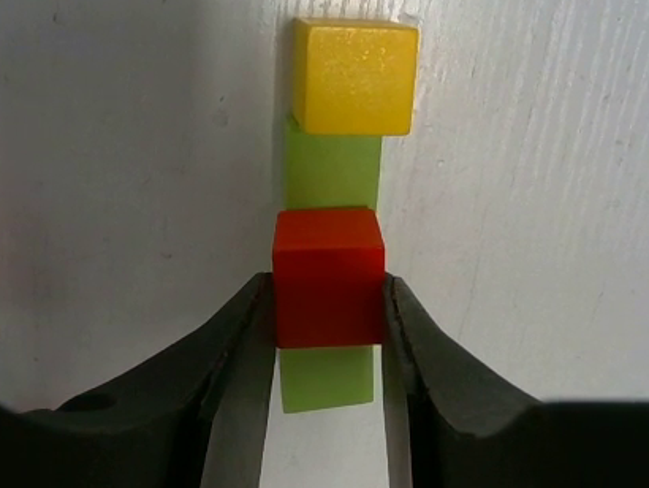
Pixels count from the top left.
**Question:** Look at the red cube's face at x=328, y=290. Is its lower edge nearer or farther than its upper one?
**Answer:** farther

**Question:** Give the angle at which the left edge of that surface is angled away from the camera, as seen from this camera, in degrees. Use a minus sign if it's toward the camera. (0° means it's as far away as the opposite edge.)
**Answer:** -3

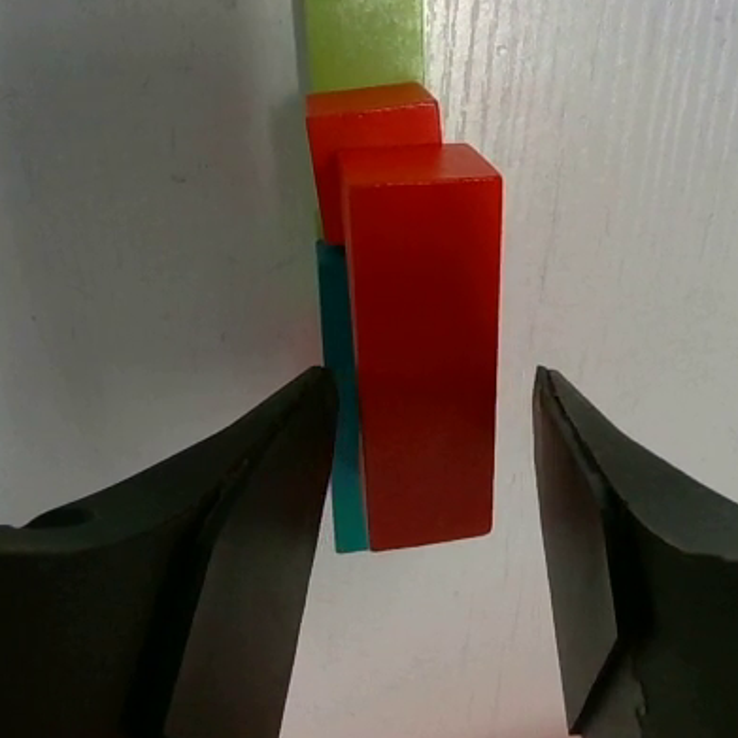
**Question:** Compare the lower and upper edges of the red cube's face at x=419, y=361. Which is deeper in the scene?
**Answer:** lower

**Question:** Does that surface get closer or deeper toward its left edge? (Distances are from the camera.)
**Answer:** closer

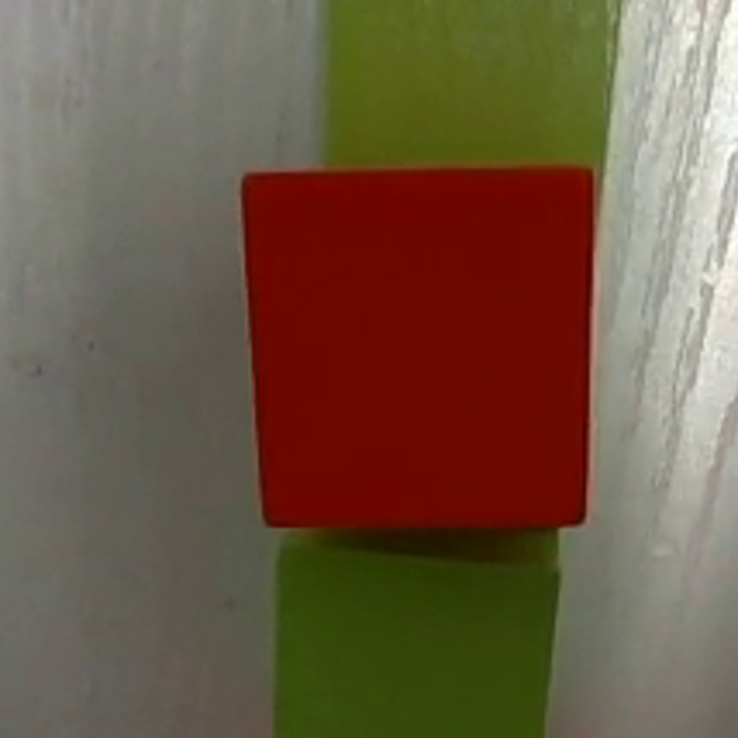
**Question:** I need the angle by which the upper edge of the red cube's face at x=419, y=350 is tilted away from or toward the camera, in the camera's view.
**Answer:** 4 deg toward

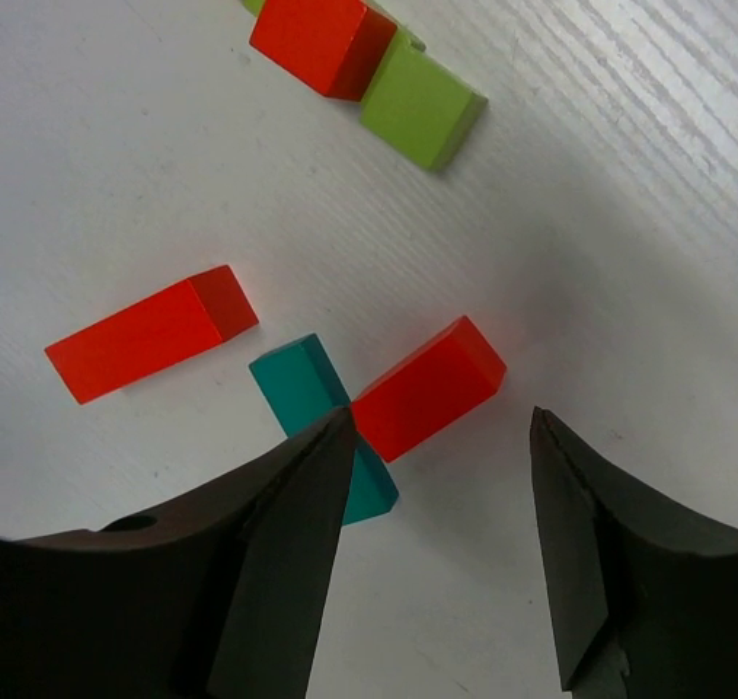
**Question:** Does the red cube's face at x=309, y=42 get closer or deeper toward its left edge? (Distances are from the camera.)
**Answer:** deeper

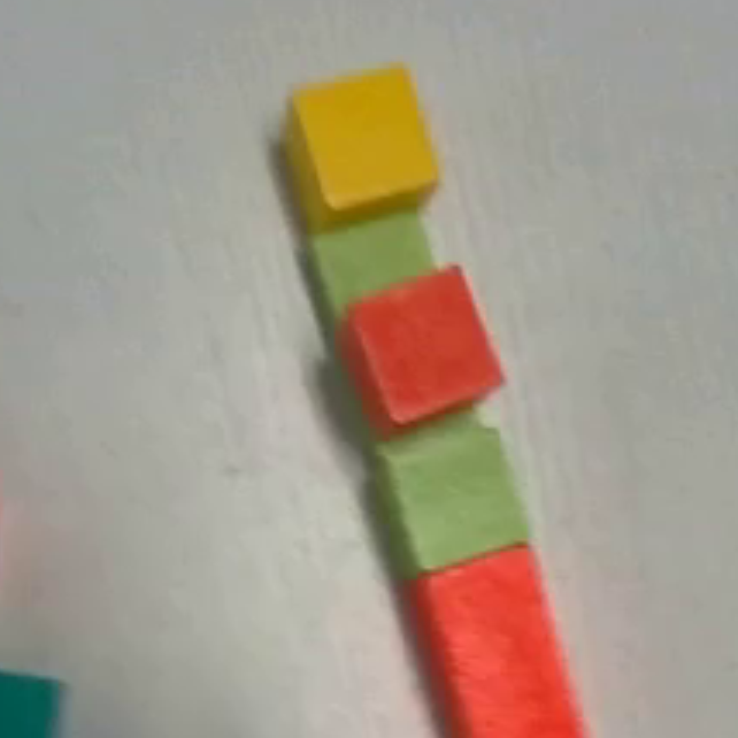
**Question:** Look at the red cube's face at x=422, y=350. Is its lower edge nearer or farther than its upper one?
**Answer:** nearer

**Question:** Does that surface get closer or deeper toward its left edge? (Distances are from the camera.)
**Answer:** closer

